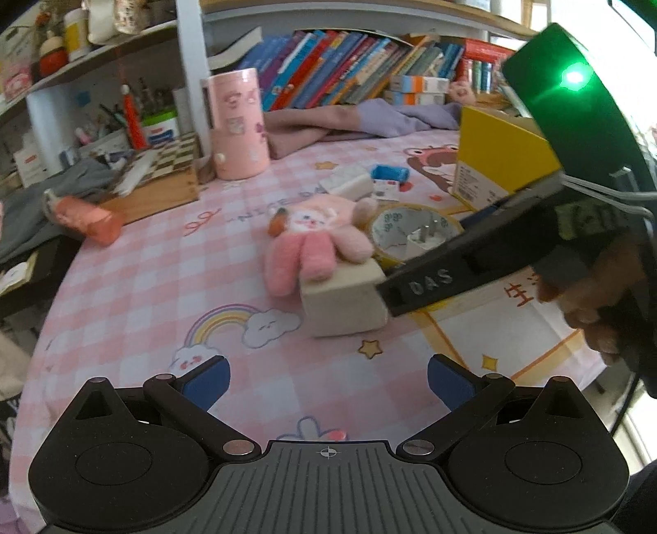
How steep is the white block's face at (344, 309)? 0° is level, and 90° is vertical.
77°
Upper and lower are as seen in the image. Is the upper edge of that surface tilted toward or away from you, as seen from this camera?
toward
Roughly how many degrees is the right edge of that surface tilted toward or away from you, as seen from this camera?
5° away
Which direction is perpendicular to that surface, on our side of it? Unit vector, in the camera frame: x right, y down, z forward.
x=0.03, y=0.46, z=-0.89
